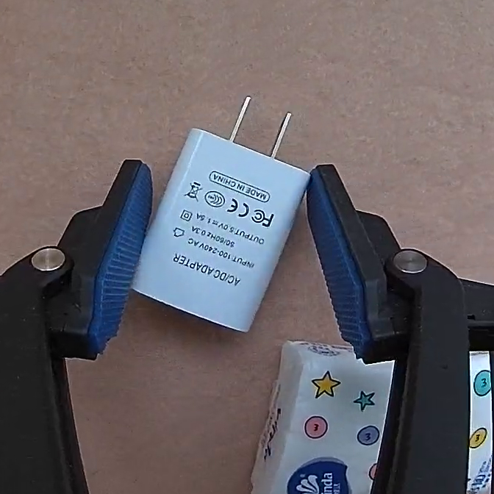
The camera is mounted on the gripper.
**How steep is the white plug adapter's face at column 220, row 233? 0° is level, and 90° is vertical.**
3 degrees

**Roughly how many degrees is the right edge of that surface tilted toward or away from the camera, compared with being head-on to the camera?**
away from the camera by 6 degrees

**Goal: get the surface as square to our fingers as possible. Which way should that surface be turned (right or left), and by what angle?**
turn it left by 8 degrees

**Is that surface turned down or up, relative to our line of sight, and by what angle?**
up by 2 degrees

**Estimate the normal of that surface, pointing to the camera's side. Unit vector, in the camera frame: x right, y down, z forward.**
(0.16, 0.00, -0.99)

